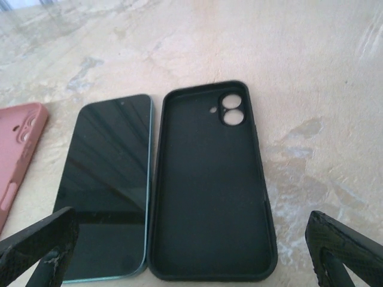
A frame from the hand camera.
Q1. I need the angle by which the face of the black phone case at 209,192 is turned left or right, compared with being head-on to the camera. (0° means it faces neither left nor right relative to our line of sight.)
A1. Left by 6 deg.

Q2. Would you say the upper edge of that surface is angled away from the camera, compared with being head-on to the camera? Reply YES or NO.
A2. YES

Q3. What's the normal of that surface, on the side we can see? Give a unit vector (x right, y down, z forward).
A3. (-0.16, -0.55, -0.82)

